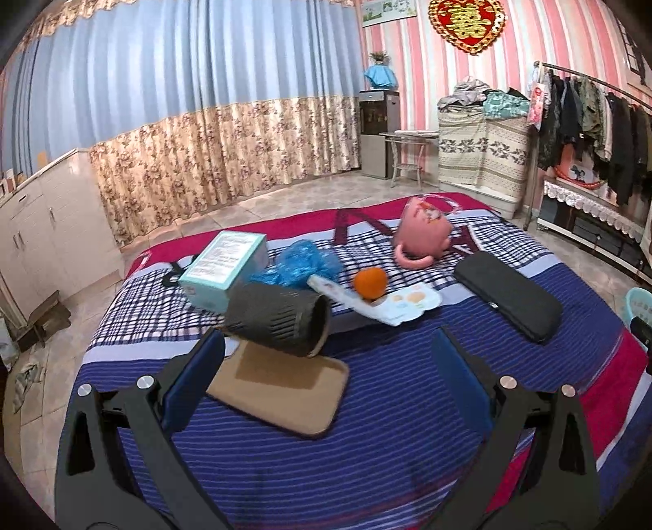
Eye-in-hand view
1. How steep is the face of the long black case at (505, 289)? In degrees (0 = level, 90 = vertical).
3 degrees
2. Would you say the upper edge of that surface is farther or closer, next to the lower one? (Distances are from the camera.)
farther
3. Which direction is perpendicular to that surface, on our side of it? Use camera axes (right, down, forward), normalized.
[-0.12, -0.79, -0.60]
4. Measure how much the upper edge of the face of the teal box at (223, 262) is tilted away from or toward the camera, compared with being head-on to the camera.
54 degrees away
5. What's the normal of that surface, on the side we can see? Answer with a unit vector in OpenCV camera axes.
[0.00, -0.77, -0.63]
